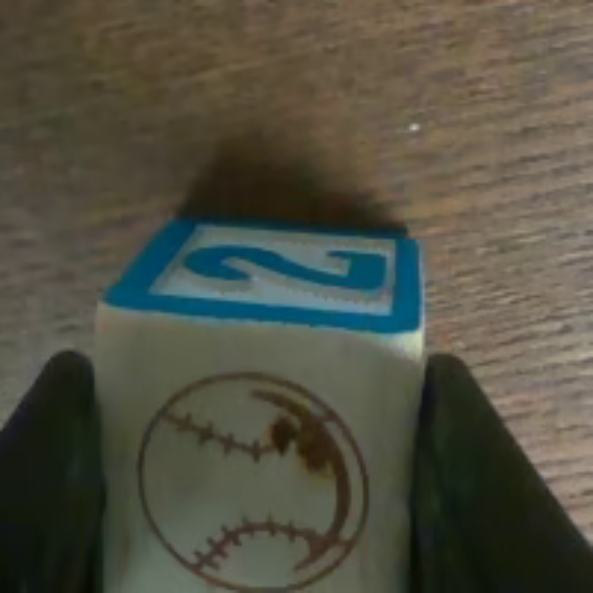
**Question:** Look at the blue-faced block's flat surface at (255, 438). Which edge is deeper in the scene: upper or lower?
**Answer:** lower

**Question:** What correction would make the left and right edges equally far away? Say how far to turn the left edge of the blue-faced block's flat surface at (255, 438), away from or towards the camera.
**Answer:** turn it 6 deg towards the camera

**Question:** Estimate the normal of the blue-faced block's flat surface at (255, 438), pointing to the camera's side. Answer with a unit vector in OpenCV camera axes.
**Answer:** (-0.06, 0.27, -0.96)

